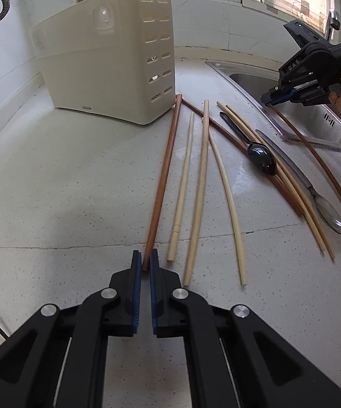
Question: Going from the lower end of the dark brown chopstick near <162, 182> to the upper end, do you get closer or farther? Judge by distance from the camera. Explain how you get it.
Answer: Ends: upper <179, 94>; lower <144, 270>
Axis, lower to upper (right, down, forward): x=0.14, y=-0.82, z=0.55
Result: farther

